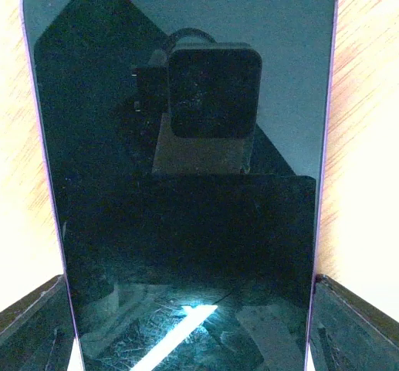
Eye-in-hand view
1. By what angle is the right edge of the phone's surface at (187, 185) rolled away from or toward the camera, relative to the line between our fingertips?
3 deg toward
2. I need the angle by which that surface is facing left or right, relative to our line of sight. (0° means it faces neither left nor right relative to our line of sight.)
3 deg left
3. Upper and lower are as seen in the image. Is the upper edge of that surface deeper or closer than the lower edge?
Closer
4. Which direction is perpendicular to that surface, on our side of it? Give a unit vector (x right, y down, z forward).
x=-0.02, y=0.24, z=-0.97
